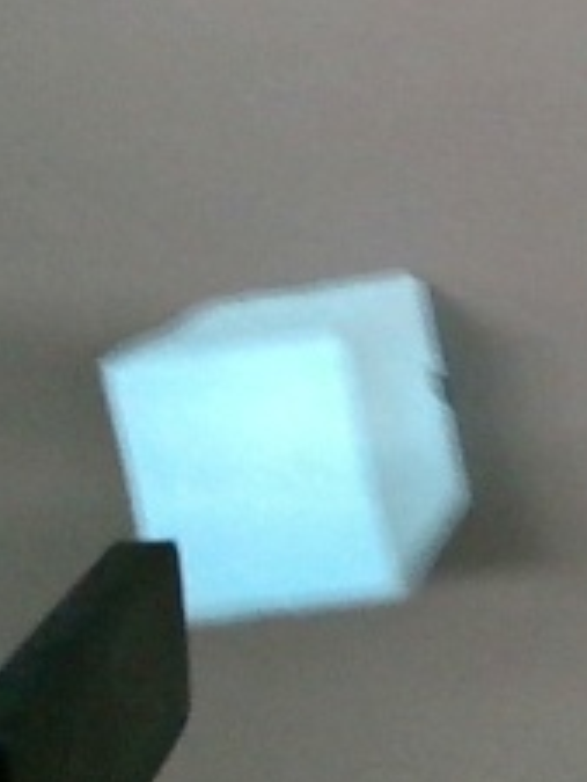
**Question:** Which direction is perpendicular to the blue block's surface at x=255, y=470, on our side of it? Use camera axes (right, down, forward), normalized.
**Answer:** x=-0.34, y=0.22, z=-0.92

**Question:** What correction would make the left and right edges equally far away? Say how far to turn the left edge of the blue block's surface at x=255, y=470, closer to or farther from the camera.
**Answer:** Turn it closer to the camera by 22 deg.

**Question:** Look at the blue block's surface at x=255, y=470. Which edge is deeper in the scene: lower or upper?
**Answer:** Lower.

